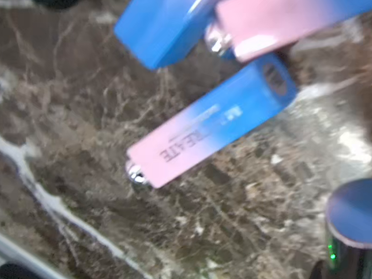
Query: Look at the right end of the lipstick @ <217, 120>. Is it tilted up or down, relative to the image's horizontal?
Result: up
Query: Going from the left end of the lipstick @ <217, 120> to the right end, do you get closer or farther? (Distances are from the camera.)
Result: closer
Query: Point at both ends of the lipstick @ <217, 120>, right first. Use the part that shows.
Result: <287, 70> and <132, 180>
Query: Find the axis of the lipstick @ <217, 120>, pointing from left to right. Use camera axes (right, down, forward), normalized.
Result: (0.57, -0.43, -0.70)
